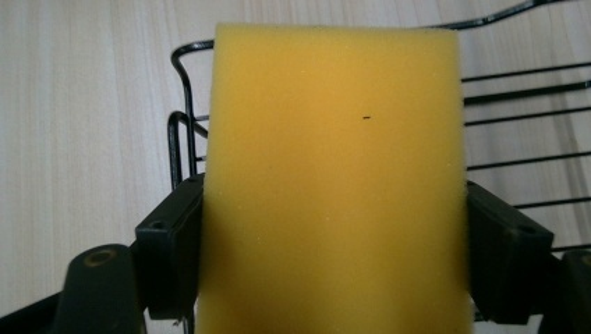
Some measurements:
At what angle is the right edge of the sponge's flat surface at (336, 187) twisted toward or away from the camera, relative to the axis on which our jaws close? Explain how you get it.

Normal (right, down, forward): (0.00, -0.09, -1.00)
Line between the fingertips: (1.00, 0.01, 0.01)
Result: 0 degrees

